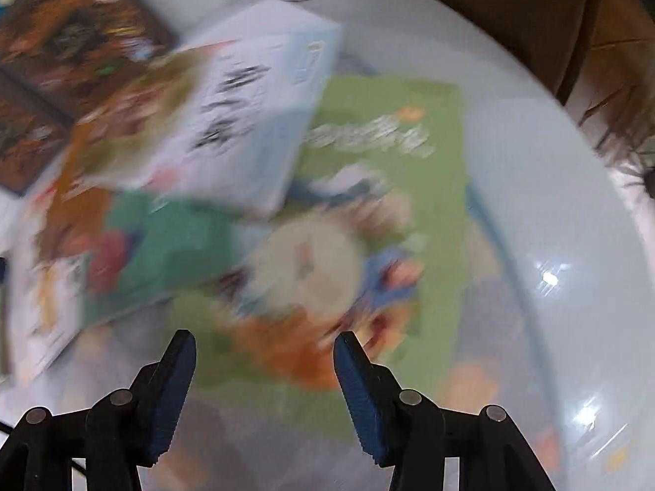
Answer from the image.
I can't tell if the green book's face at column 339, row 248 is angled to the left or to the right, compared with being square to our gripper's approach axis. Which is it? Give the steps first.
Normal (right, down, forward): [-0.19, -0.24, -0.95]
Fingers: [-0.21, -0.21, 0.95]
Result: Left.
